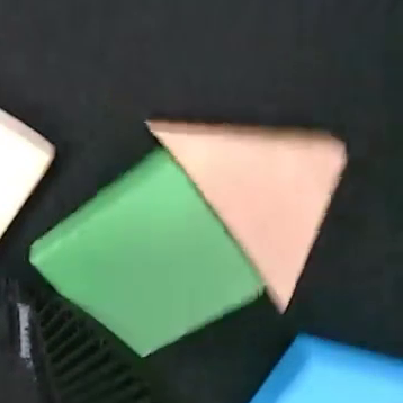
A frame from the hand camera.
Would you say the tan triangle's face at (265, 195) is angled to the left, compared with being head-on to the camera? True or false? False.
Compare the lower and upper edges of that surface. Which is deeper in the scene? Lower.
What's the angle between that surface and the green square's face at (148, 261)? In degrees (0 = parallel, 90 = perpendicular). 2°.
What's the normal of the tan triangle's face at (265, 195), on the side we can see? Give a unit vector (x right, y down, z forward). x=0.23, y=0.39, z=-0.89
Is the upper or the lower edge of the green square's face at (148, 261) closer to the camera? Upper.
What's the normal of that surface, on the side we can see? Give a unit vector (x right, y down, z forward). x=0.22, y=0.41, z=-0.89
